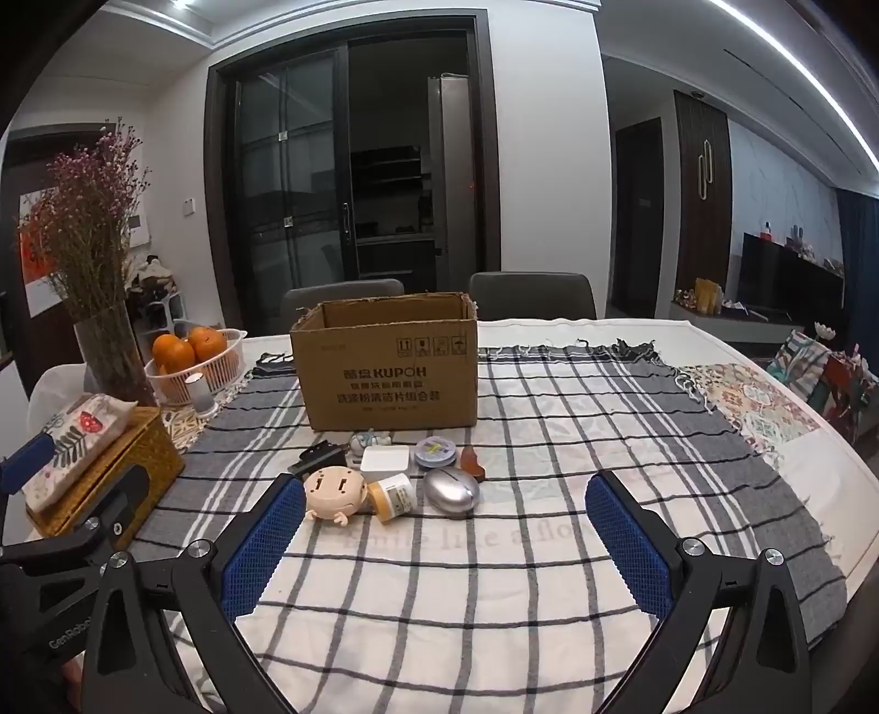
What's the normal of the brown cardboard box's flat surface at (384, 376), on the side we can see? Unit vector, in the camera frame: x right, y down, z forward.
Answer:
x=0.00, y=0.41, z=-0.91
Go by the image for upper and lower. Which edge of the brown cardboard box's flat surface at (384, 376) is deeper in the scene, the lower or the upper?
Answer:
lower
